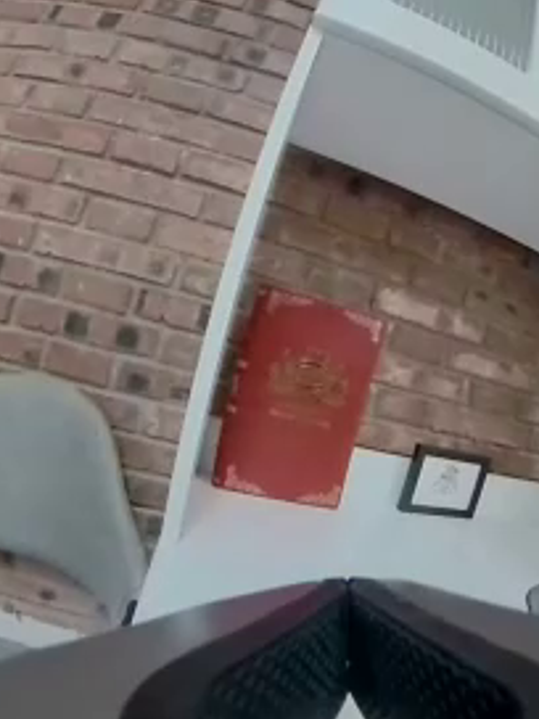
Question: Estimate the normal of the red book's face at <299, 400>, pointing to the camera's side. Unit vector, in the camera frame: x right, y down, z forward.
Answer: (0.08, 0.01, -1.00)

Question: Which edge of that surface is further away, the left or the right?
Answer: Right

